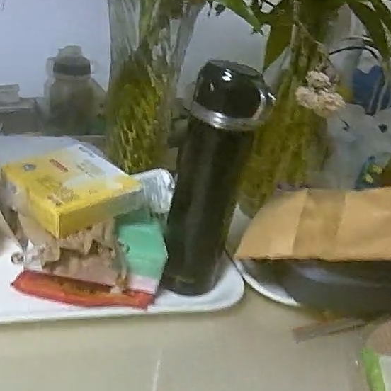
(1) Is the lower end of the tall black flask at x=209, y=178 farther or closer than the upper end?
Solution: Farther
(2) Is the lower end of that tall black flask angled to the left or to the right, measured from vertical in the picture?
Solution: Left
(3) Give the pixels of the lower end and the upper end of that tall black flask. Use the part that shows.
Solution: x=180, y=293 and x=235, y=63
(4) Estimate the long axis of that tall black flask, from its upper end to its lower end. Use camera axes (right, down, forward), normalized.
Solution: (-0.21, 0.87, 0.44)
